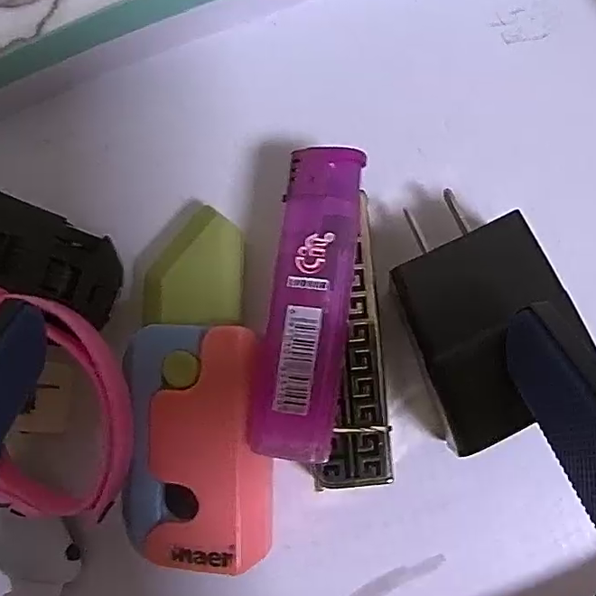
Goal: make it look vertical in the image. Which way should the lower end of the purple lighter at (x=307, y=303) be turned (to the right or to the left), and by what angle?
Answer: turn it to the right by 7°
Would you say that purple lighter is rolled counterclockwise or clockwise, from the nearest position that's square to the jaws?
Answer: clockwise
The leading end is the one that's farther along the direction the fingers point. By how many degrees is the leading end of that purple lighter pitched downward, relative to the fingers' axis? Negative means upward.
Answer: -54
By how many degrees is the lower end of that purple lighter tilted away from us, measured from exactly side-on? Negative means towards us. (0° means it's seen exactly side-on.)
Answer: -5
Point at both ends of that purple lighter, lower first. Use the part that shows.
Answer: (x=287, y=460) and (x=324, y=145)
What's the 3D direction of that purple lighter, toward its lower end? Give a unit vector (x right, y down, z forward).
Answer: (-0.12, 0.99, -0.09)
